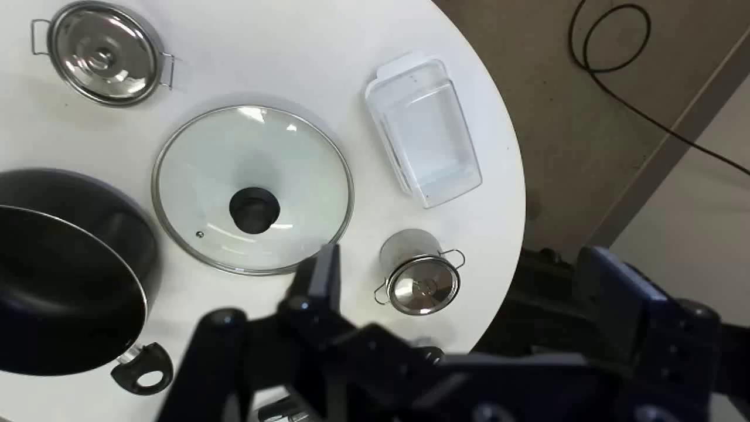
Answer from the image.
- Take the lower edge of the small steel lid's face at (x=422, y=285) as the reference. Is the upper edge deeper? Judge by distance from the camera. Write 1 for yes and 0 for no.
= 0
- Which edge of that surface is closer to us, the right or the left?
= the left edge
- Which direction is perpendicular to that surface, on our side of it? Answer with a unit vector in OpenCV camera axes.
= [0.16, 0.44, -0.88]
